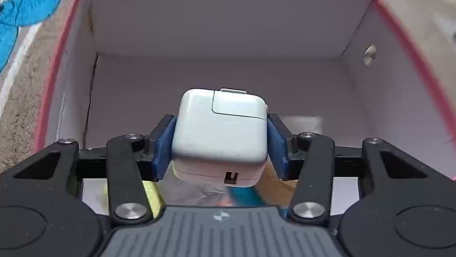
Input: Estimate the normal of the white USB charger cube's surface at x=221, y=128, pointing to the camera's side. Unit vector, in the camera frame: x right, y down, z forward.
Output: [0.05, -0.50, -0.86]
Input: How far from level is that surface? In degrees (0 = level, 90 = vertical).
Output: 8°
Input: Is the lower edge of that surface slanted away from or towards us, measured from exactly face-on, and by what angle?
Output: Towards us by 30°
